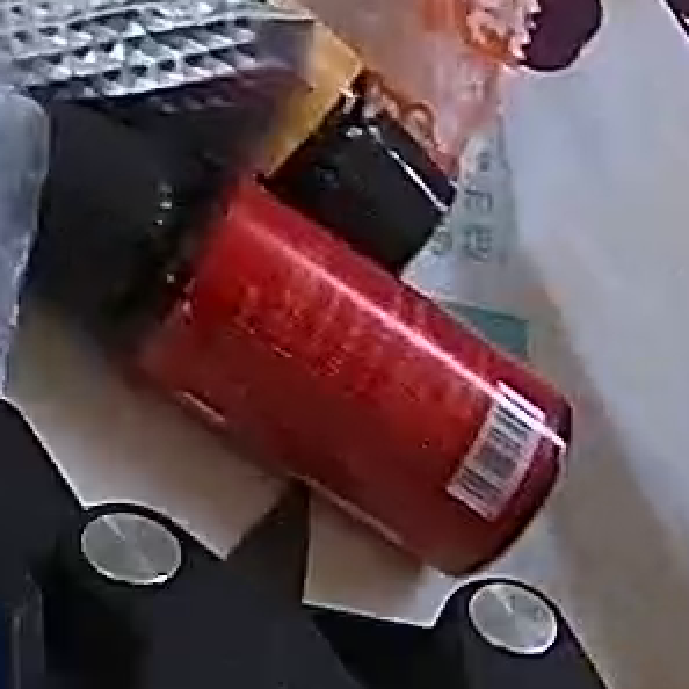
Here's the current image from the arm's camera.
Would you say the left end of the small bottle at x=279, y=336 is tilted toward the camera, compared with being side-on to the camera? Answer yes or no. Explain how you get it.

Ends: left x=21, y=150; right x=527, y=524
Axis, right to left (right, down, forward): (-0.78, -0.55, -0.29)
Result: yes

